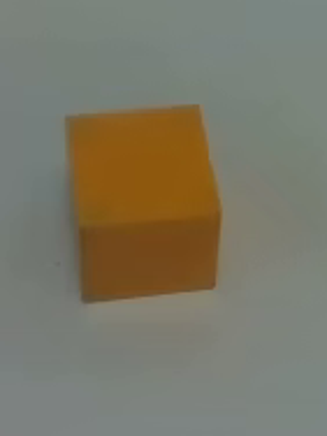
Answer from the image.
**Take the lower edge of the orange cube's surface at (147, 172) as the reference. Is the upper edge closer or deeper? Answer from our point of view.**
Deeper.

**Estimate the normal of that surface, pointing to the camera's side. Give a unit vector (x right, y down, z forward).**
x=-0.02, y=-0.54, z=-0.84

